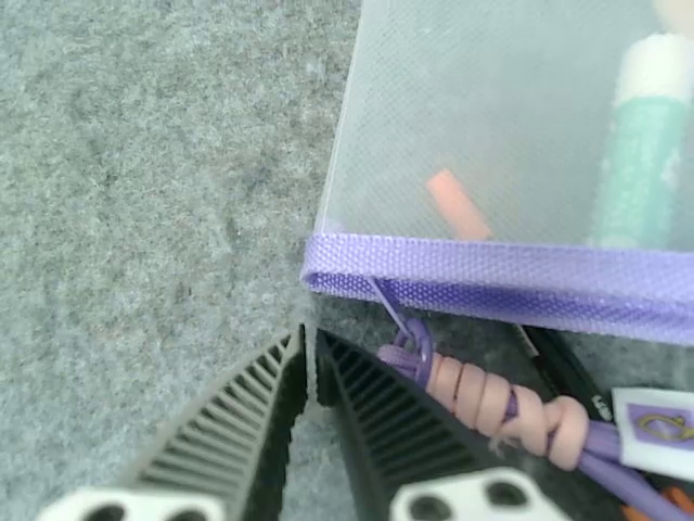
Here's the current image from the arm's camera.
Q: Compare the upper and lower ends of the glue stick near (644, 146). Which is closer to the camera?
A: The lower end.
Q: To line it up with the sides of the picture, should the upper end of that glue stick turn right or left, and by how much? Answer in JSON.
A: {"turn": "left", "degrees": 8}
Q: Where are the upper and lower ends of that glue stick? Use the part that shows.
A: (659, 34) and (629, 249)
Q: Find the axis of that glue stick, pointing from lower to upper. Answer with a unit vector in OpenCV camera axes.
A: [0.24, -0.95, 0.18]
